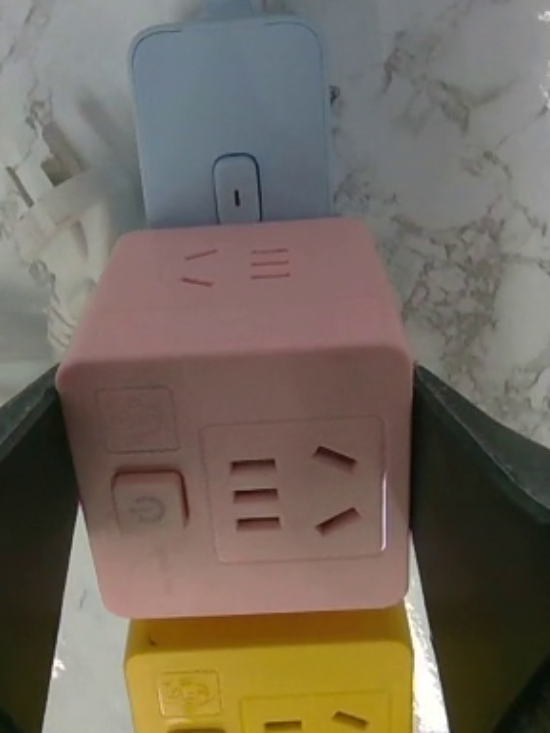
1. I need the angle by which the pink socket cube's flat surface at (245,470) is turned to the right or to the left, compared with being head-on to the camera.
3 degrees to the left
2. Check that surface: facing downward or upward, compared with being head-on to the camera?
Downward
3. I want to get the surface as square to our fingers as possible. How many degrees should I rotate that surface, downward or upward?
Turn it 27 degrees downward
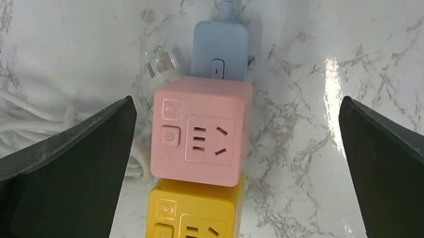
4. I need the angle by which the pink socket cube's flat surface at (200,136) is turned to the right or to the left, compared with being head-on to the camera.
13 degrees to the left
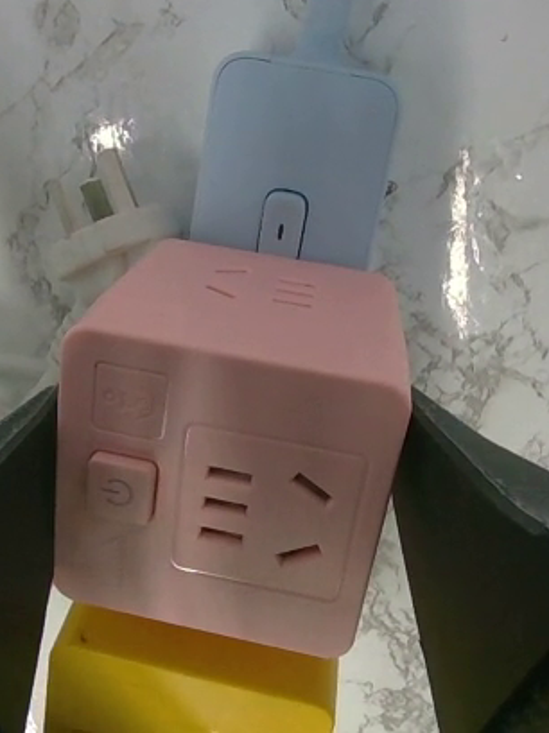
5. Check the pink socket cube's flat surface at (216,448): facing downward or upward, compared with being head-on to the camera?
Downward
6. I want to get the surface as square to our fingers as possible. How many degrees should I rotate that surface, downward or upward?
Turn it 34 degrees downward
